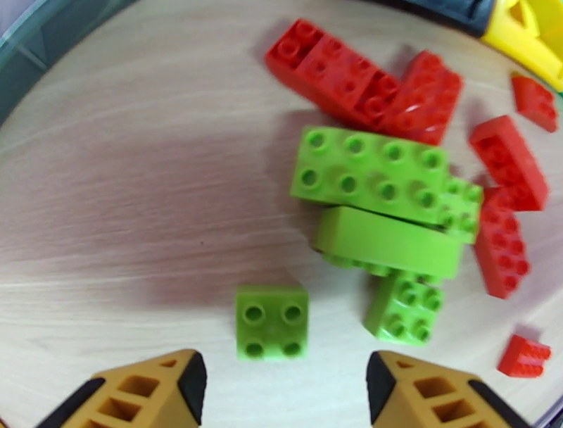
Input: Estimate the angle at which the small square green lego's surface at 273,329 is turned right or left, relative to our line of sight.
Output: 4 deg right
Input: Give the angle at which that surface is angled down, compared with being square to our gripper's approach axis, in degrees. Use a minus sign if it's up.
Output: -28
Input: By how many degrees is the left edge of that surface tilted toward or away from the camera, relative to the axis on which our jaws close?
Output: 5 deg toward
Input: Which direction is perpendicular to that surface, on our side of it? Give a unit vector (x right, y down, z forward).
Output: x=0.10, y=-0.03, z=-0.99
